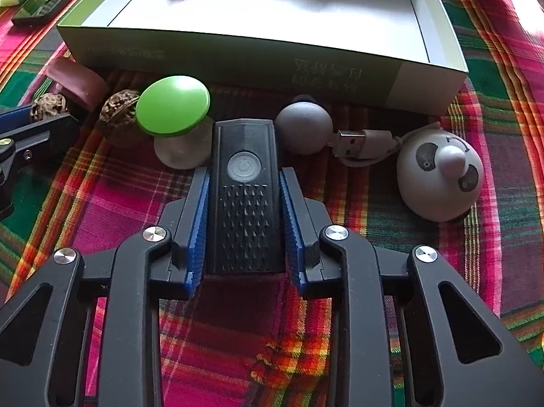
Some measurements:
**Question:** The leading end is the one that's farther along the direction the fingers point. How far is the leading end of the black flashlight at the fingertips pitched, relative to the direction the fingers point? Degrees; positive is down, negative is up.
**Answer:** -43

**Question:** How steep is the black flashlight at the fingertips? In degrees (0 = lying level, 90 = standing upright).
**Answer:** 7°

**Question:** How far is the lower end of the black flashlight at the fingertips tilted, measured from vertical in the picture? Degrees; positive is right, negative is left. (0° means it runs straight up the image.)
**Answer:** 2

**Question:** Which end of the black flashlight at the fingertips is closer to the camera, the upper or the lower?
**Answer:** The lower end

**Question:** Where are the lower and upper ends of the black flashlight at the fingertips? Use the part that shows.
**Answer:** (246, 275) and (242, 119)

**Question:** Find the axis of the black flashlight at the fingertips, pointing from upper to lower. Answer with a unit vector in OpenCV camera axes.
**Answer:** x=0.06, y=0.97, z=-0.22

